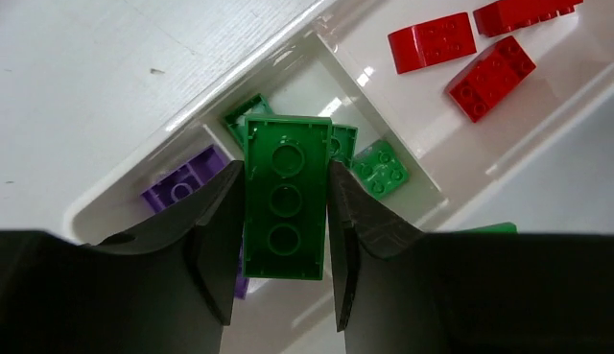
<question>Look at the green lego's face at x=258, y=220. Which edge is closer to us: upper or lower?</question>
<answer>The upper edge</answer>
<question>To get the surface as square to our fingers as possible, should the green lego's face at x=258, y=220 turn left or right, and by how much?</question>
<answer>Turn it 1° left</answer>
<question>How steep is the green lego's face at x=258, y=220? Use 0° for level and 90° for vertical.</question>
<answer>3°</answer>
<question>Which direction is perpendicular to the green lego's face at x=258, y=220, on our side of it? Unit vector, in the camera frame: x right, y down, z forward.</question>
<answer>x=0.03, y=0.22, z=-0.98</answer>
